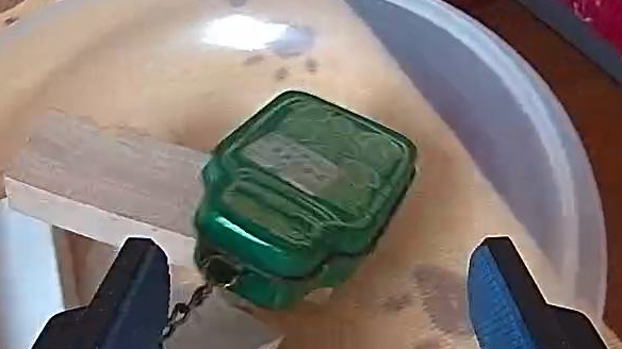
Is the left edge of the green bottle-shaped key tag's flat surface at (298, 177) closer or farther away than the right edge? closer
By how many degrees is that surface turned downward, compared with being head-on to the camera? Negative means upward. -39
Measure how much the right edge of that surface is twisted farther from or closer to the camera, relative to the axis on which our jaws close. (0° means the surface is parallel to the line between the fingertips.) 12 deg farther
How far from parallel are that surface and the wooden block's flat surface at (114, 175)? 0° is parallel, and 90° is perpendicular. 10 deg
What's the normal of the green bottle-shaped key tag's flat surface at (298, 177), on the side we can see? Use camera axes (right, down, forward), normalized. [0.19, -0.62, -0.76]
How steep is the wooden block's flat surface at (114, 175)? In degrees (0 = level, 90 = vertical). 8 deg
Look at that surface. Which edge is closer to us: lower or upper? lower
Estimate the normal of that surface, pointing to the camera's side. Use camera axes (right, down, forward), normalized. [0.01, -0.63, -0.77]
